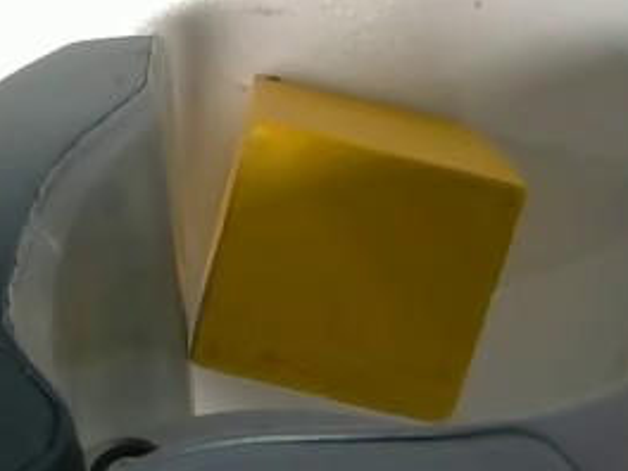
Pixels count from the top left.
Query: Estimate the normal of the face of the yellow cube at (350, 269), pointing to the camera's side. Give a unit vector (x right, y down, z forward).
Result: [0.07, 0.23, -0.97]
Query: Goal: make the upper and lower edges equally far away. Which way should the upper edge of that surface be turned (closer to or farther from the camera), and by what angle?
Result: Turn it 16° farther from the camera
